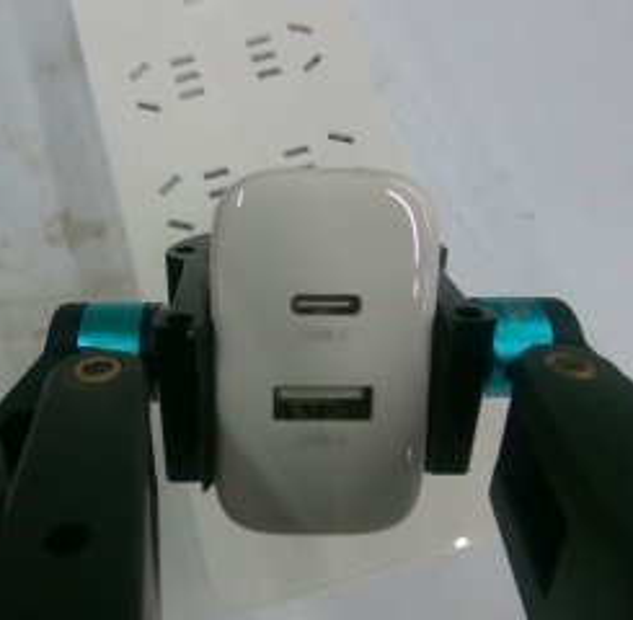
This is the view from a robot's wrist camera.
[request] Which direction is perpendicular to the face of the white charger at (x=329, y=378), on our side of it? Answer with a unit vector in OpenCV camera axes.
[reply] x=0.06, y=0.12, z=-0.99
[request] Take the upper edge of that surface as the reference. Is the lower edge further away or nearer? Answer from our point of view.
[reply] further away
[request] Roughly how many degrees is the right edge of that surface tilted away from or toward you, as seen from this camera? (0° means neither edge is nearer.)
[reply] 5 degrees away
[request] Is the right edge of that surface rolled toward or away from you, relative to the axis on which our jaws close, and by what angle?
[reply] 3 degrees toward
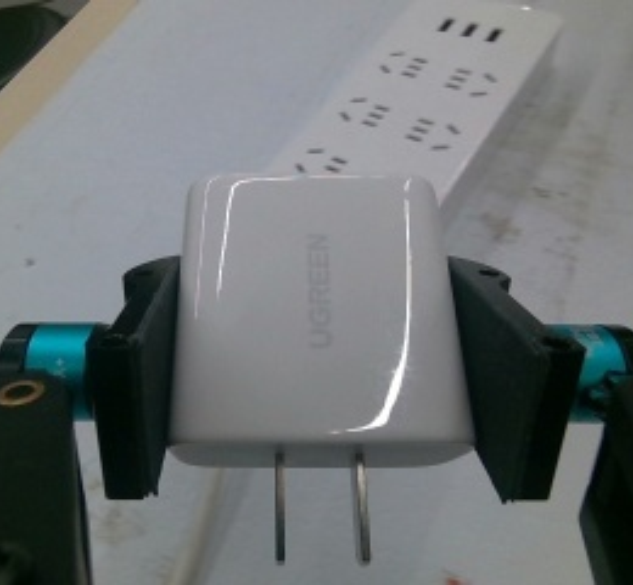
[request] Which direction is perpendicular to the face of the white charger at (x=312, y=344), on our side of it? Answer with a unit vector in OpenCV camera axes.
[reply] x=0.02, y=-0.39, z=-0.92
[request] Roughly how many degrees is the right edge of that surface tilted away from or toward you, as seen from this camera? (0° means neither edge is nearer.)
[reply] 1 degree away
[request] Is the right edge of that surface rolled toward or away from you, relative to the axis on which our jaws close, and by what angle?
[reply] 4 degrees toward
